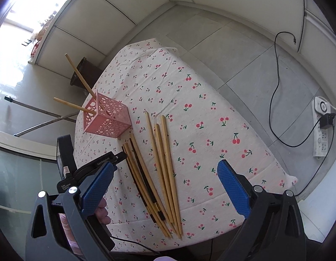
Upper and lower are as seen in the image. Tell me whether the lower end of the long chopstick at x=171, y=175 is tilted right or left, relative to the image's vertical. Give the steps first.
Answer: Ends: lower x=181, y=234; upper x=161, y=115
Result: Right.
